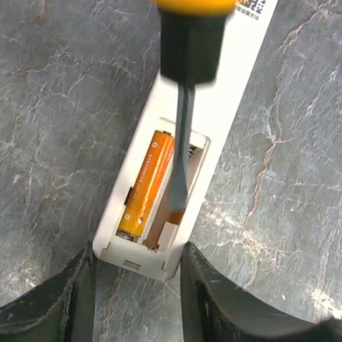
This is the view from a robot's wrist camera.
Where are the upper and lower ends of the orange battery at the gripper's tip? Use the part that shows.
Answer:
[167, 132] and [127, 235]
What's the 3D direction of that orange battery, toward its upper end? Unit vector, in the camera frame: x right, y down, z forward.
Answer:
x=0.36, y=-0.93, z=0.10
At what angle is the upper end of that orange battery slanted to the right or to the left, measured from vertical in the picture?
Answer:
to the right by 21 degrees
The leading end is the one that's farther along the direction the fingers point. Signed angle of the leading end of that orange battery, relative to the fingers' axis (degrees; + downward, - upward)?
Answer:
-42
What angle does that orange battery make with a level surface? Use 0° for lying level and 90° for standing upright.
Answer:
3 degrees
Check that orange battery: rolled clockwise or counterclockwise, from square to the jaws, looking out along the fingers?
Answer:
clockwise
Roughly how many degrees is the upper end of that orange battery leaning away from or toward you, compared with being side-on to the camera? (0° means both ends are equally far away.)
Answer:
away from me by 3 degrees
